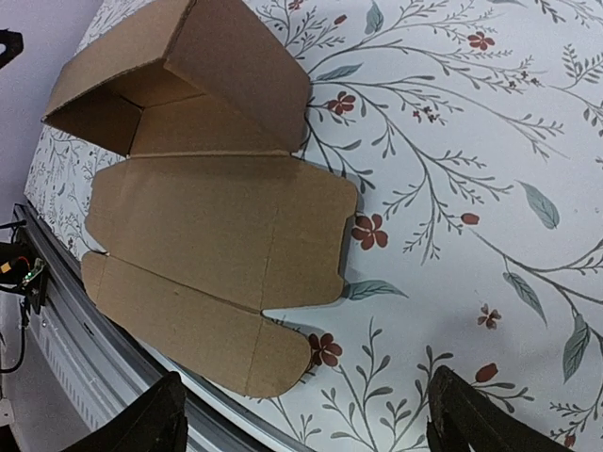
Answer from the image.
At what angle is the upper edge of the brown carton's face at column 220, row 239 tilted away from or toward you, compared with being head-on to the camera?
10° away from me
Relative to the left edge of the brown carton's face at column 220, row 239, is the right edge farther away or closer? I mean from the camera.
closer
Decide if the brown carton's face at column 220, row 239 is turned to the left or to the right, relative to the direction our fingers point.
to the left
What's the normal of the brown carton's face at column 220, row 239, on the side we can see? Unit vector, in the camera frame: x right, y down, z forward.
[-0.45, -0.16, -0.88]
